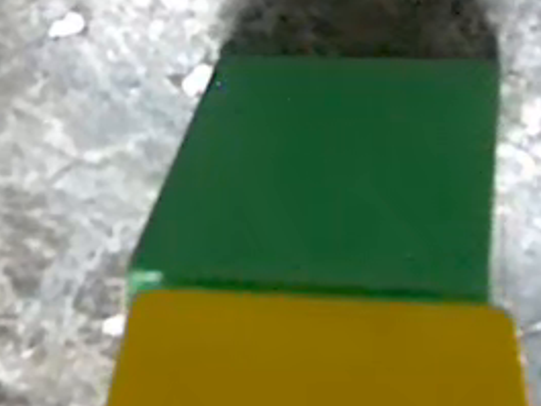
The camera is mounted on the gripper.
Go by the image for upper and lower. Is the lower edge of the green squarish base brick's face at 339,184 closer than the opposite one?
yes
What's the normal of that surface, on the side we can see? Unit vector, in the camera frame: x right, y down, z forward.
(-0.01, -0.80, -0.59)
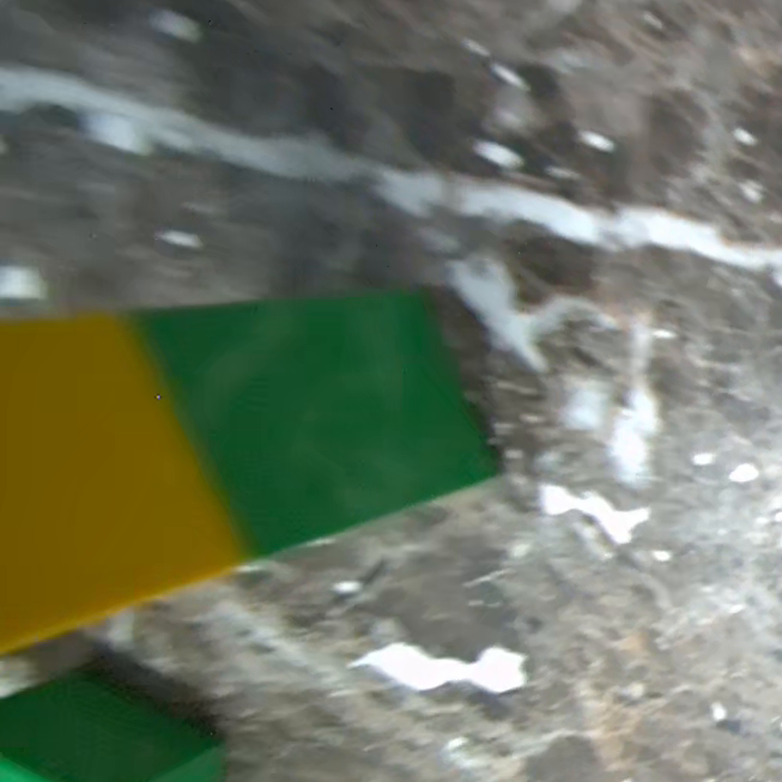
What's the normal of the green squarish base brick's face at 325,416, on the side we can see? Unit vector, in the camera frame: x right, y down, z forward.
(0.60, -0.26, -0.75)
